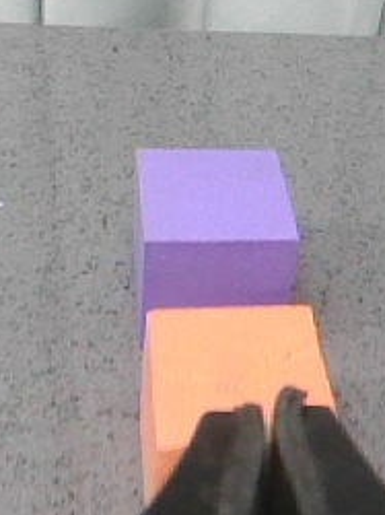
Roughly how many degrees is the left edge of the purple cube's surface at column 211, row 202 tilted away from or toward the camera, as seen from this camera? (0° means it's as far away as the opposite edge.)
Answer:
6 degrees toward the camera
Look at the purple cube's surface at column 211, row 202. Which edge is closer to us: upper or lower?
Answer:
The lower edge
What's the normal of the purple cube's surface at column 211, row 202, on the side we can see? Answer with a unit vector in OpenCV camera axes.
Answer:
[0.05, -0.74, -0.67]
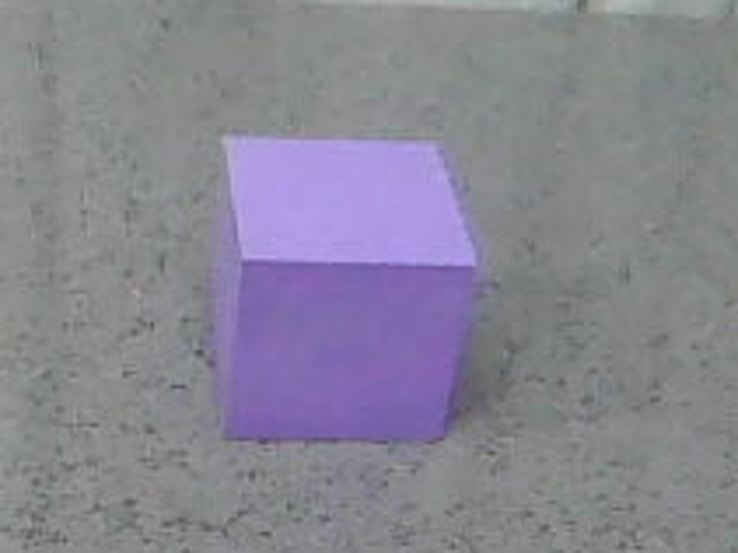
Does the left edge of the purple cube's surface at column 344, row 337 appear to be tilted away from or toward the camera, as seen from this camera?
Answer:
Toward the camera
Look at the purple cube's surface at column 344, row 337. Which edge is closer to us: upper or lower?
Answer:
The upper edge
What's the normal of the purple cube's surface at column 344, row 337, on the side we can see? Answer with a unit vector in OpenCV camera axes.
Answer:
[0.14, 0.58, -0.80]
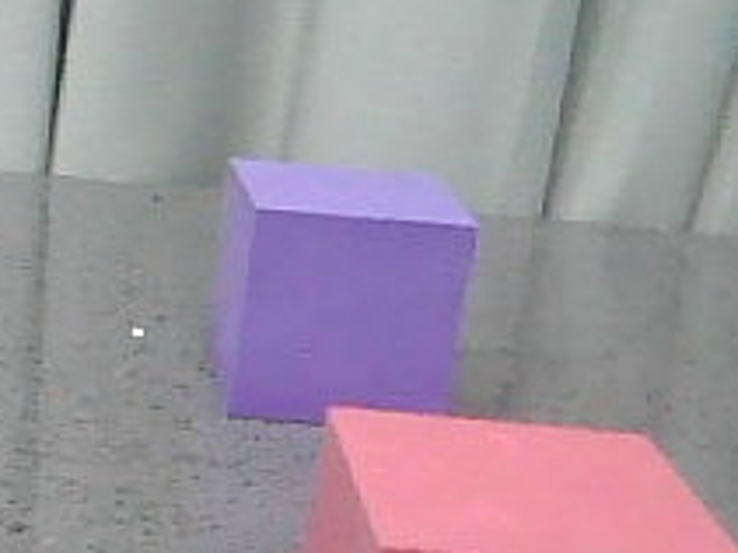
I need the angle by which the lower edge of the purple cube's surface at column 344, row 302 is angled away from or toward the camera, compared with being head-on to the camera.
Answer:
18 degrees away from the camera
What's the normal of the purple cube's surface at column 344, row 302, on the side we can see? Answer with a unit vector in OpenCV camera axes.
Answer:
[0.19, 0.29, -0.94]
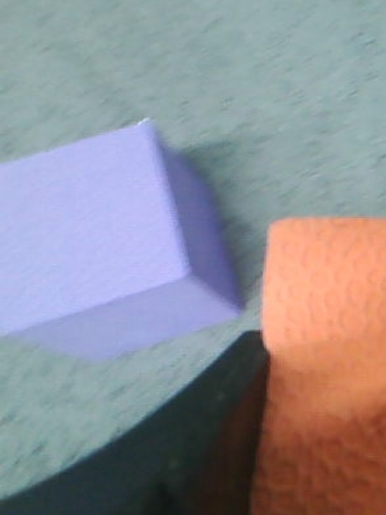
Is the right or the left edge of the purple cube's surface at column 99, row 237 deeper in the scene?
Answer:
The left edge
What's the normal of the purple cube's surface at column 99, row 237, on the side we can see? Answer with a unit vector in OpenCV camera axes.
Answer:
[-0.36, -0.30, -0.89]
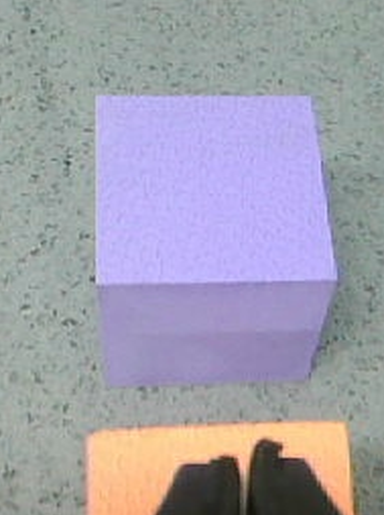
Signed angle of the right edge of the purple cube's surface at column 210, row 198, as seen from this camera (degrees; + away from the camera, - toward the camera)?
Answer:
2
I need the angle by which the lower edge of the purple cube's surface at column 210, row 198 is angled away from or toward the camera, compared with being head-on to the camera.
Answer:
36 degrees toward the camera
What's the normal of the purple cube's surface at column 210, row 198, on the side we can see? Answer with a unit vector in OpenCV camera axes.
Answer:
[0.01, -0.53, -0.85]
